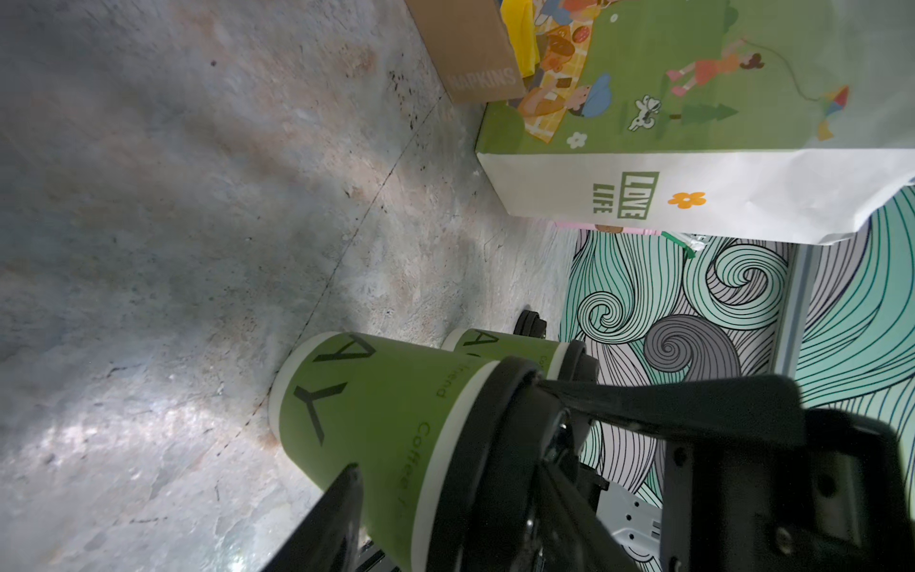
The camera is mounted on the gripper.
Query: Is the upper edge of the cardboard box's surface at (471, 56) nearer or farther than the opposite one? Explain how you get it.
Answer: Normal (right, down, forward): x=-0.37, y=0.91, z=-0.20
Result: Nearer
